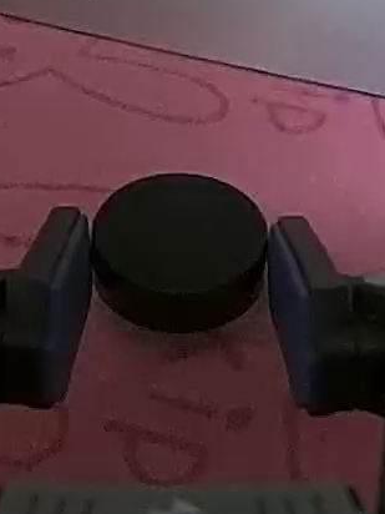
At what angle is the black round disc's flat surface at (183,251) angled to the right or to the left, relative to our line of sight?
1° right

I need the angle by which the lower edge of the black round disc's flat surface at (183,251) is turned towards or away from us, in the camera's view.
41° towards

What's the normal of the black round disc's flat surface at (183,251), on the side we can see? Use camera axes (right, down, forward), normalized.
[0.02, -0.66, -0.75]

